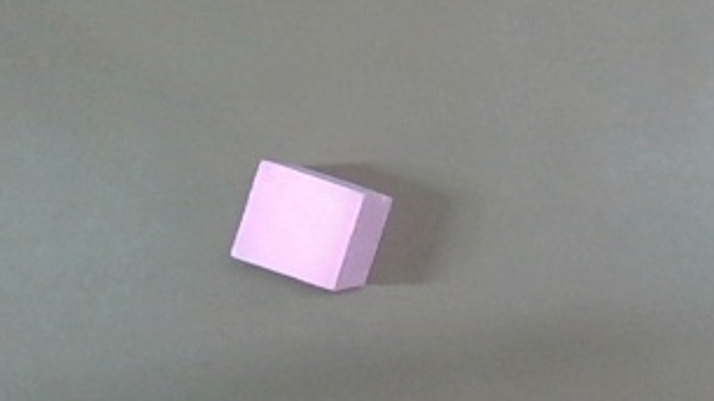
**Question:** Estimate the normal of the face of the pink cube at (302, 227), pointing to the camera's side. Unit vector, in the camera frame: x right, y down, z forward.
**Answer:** x=-0.32, y=-0.02, z=-0.95

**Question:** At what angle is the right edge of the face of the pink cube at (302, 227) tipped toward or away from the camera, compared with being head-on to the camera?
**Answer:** Toward by 21°

